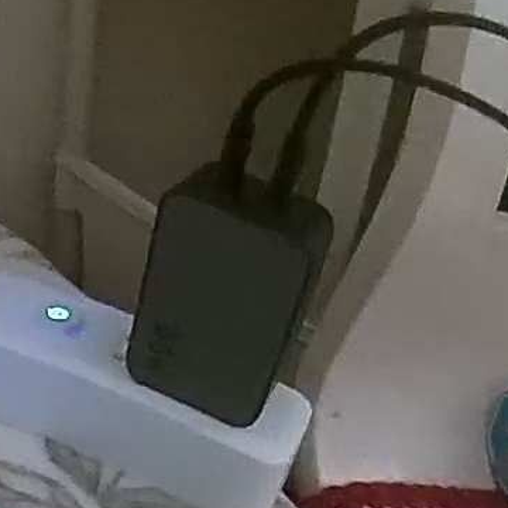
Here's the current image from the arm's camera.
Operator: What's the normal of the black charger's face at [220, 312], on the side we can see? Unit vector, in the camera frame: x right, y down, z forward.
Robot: x=-0.23, y=0.34, z=-0.91
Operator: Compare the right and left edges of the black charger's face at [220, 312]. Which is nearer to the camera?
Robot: right
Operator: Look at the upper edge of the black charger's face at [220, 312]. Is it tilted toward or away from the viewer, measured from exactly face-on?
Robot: toward
